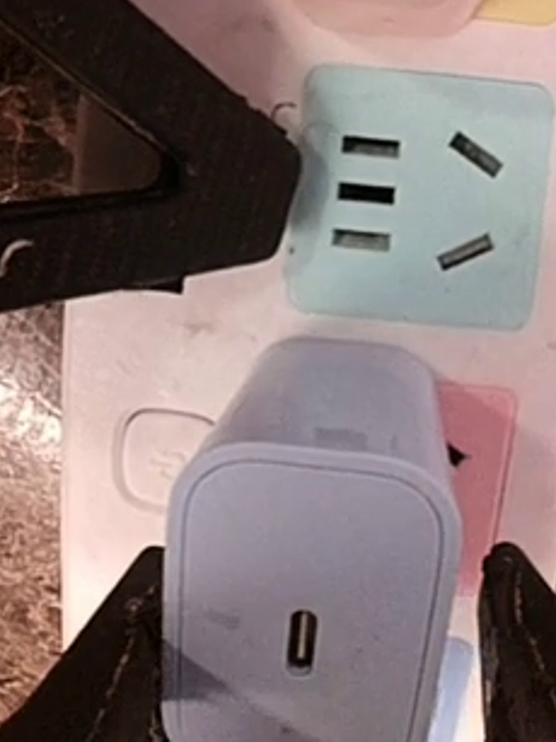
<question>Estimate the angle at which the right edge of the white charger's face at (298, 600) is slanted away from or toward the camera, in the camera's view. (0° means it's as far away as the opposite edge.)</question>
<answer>Toward the camera by 7 deg</answer>
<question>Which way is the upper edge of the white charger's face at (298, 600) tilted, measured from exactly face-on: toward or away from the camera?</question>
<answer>Toward the camera</answer>
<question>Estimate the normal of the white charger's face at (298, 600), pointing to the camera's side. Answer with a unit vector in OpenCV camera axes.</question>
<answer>x=-0.13, y=0.28, z=-0.95</answer>
